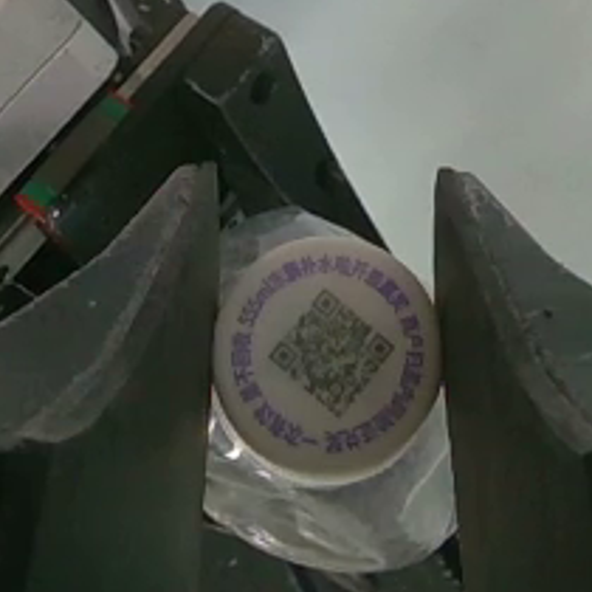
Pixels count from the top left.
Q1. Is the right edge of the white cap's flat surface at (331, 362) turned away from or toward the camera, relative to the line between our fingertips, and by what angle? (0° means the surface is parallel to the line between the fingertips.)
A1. 6 degrees away from the camera

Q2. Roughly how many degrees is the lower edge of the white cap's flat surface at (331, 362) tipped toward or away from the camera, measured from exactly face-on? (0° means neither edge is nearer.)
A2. 4 degrees toward the camera

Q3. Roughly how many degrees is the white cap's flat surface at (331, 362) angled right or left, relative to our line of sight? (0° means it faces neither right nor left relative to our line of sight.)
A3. 5 degrees right

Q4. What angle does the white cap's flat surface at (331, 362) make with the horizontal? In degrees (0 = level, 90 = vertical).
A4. 39 degrees

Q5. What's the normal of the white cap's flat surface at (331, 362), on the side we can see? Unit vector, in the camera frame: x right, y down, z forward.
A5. (0.06, -0.13, -0.99)

